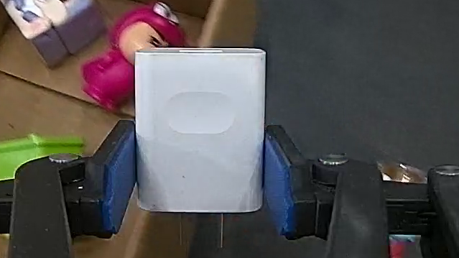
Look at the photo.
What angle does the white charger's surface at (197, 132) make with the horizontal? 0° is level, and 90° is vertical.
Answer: 21 degrees
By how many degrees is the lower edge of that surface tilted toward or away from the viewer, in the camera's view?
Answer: 8 degrees away
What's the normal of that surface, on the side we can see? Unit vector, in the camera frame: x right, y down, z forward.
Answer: [0.03, 0.14, -0.99]
